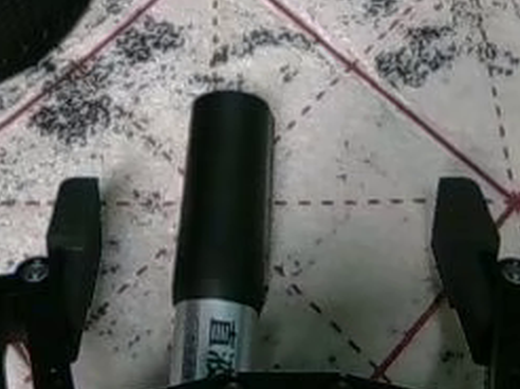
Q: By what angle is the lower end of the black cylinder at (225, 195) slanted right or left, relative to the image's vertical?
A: Left by 2 degrees
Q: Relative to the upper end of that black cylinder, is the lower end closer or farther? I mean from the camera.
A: Closer
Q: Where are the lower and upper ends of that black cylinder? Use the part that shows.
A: (221, 307) and (230, 91)
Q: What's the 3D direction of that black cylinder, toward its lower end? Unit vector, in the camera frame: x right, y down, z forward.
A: (-0.02, 0.95, -0.33)
